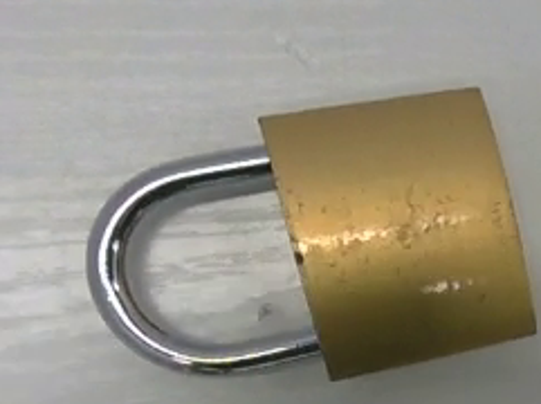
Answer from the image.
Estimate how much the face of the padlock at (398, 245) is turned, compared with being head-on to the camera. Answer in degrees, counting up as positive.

1

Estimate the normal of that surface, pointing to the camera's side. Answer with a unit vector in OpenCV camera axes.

(-0.09, -0.05, -0.99)

